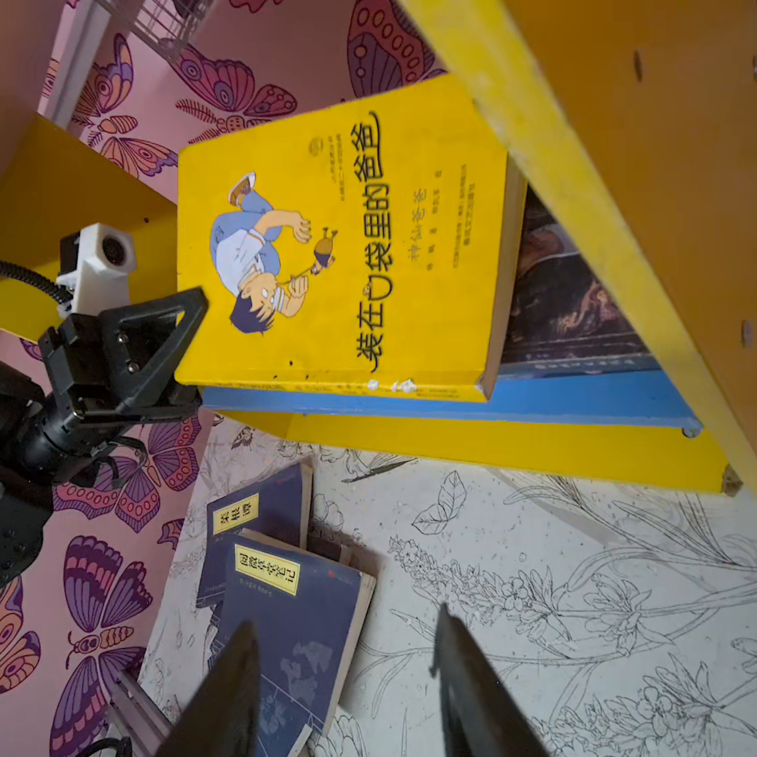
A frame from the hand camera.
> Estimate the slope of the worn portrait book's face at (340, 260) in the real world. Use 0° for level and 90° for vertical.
26 deg
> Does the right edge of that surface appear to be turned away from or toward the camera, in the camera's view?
toward
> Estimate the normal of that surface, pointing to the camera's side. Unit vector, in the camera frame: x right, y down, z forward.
x=-0.49, y=-0.02, z=-0.87
